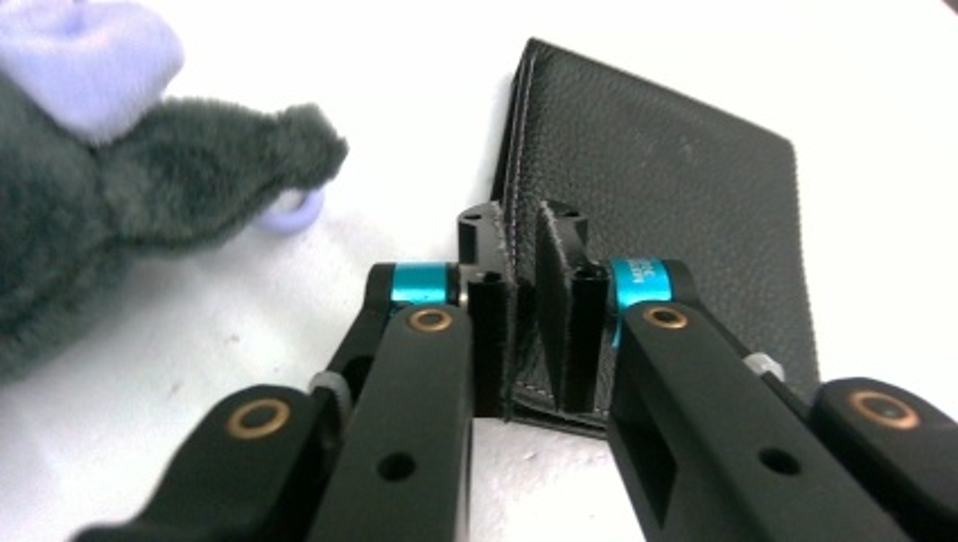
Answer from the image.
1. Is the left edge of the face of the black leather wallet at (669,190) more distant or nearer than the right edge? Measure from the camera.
nearer
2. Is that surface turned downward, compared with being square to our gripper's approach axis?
no
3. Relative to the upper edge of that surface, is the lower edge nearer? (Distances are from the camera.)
yes
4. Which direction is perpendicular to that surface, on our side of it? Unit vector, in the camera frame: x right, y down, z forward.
(0.27, -0.31, -0.91)
